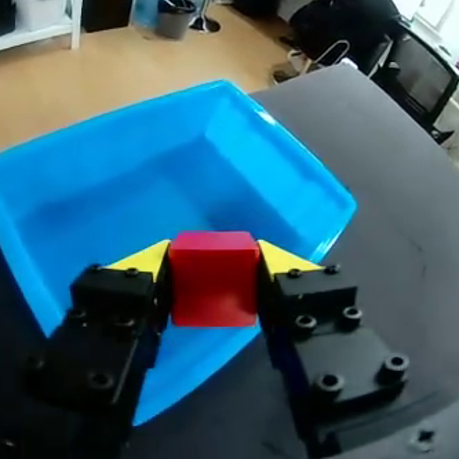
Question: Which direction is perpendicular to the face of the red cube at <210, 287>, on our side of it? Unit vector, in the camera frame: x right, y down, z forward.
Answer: x=0.06, y=0.27, z=-0.96

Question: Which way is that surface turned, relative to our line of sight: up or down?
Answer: Down.

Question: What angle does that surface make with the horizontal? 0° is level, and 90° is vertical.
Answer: 45 degrees.

